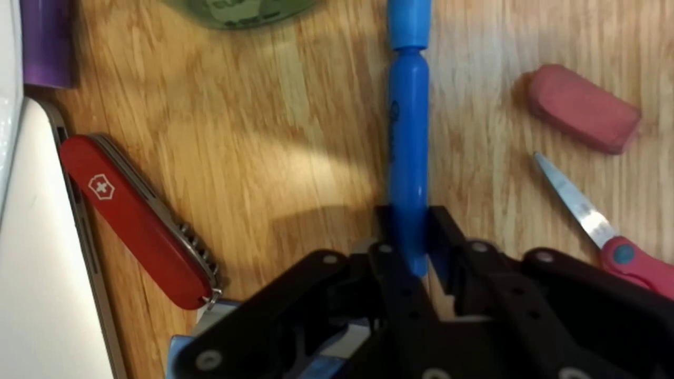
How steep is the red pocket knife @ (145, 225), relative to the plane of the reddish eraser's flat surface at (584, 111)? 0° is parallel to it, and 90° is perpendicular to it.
1°.
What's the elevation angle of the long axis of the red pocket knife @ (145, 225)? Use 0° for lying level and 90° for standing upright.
1°.
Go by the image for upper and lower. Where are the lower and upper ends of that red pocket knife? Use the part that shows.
(213, 303) and (69, 137)
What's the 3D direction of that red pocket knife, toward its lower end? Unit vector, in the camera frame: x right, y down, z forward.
[0.60, 0.79, 0.13]
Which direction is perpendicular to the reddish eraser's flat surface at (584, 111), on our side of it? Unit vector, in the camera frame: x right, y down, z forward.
[-0.01, 0.15, -0.99]
